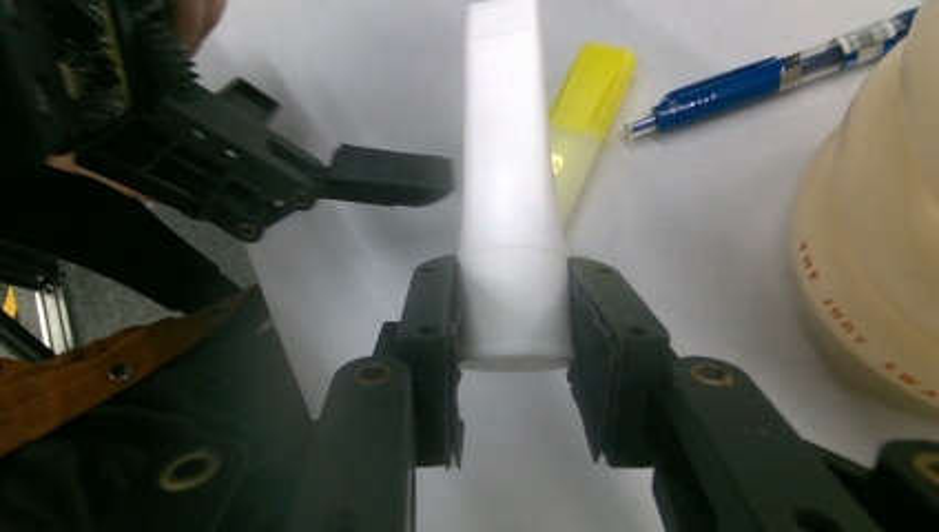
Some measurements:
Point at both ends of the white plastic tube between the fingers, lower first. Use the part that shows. (516, 370) and (499, 0)
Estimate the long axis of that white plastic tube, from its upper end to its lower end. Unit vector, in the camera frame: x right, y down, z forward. x=0.02, y=0.95, z=-0.31
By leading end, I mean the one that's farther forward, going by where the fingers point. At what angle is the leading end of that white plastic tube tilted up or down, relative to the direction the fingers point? 54 deg up
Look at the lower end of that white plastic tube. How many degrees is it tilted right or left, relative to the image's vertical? 3 deg right
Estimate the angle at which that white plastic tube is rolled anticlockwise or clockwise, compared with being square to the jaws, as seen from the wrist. 1 deg anticlockwise
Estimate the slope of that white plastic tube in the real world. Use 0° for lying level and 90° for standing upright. 1 deg
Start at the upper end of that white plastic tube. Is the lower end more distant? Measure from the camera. no
